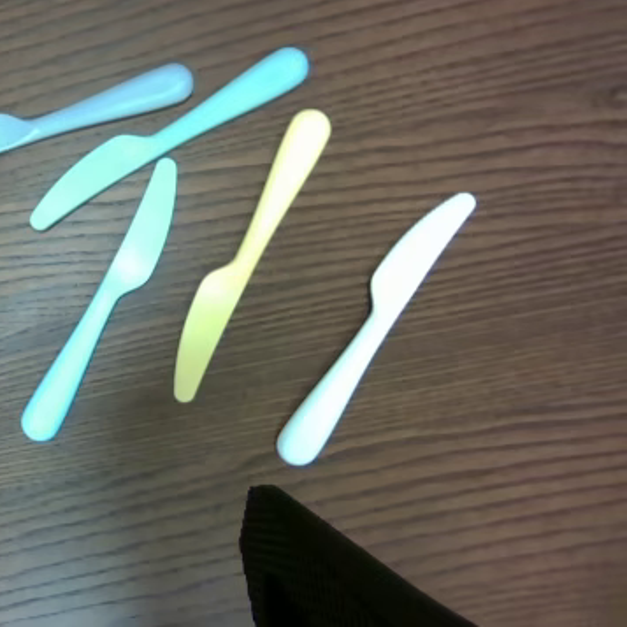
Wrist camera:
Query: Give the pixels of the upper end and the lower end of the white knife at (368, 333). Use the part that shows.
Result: (453, 189) and (290, 464)
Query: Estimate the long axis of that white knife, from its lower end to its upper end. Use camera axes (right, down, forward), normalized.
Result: x=0.47, y=-0.87, z=0.17
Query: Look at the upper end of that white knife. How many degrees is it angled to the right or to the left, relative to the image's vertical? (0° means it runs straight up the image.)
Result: 31 degrees right.
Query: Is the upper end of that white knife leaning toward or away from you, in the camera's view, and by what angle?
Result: 11 degrees away.
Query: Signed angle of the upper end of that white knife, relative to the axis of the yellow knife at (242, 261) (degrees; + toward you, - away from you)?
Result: -2
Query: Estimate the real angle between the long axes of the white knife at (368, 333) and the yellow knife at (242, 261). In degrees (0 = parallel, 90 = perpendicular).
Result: 2 degrees.
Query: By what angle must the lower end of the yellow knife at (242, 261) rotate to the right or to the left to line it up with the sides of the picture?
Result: Turn it 29 degrees right.
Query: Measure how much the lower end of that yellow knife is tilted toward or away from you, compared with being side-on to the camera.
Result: 10 degrees toward.
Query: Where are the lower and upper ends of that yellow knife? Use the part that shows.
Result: (168, 394) and (323, 113)
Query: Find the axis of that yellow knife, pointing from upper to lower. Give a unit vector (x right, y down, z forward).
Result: x=-0.45, y=0.88, z=-0.13
